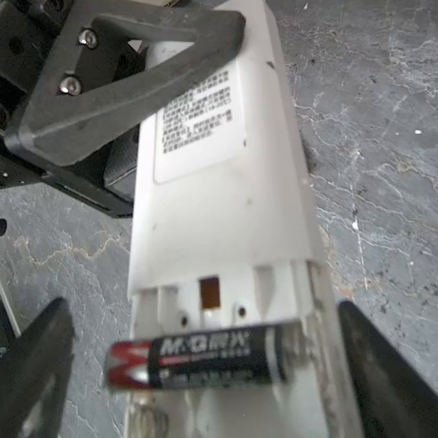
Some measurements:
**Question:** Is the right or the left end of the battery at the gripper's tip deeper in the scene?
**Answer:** left

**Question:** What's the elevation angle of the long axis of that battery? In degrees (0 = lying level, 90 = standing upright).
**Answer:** 16 degrees

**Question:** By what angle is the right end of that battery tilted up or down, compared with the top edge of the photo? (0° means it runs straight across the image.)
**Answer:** up by 6 degrees

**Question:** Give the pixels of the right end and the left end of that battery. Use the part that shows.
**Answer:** <306, 349> and <104, 370>

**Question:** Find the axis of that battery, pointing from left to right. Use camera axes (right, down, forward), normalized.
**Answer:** (0.93, -0.18, -0.32)

